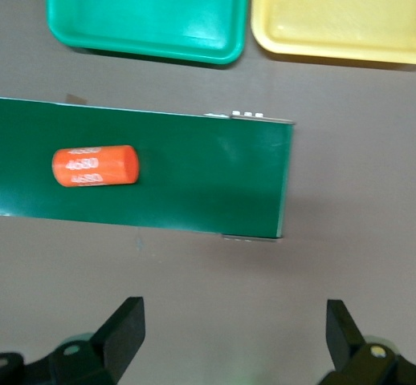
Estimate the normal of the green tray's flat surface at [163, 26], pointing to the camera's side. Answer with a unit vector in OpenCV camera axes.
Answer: x=-0.15, y=0.19, z=-0.97
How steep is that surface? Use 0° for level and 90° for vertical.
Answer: 1°
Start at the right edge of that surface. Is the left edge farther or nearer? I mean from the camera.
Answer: farther
